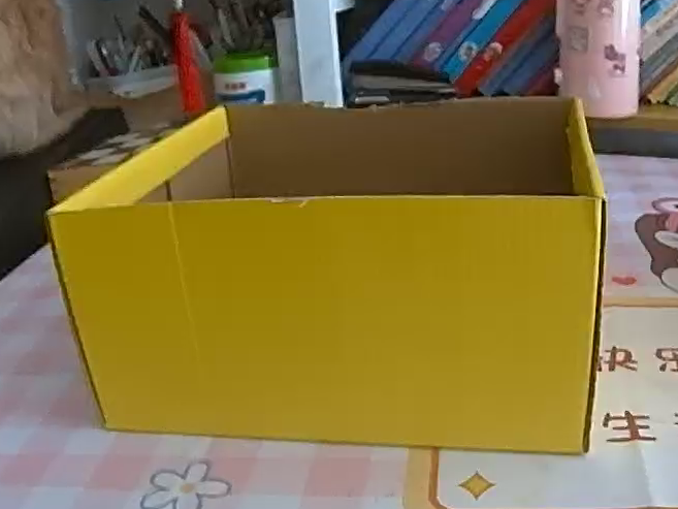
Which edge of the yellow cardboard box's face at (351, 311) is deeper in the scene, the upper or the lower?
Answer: Lower
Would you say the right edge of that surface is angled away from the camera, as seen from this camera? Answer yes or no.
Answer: No
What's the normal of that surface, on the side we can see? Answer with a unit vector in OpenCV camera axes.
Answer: x=-0.23, y=0.39, z=-0.89
